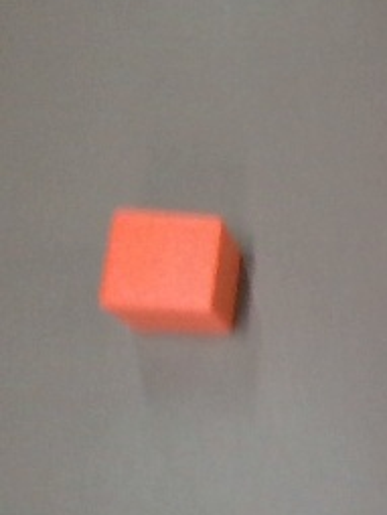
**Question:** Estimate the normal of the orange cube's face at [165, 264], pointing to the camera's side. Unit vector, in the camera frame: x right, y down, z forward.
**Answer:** [-0.17, -0.29, -0.94]

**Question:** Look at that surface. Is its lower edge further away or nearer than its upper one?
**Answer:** Nearer

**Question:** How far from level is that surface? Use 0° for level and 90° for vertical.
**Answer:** 3 degrees

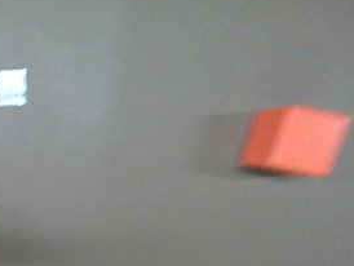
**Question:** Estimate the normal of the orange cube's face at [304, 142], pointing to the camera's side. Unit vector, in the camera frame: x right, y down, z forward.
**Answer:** [0.37, 0.03, -0.93]

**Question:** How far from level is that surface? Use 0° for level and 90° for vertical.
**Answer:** 3 degrees

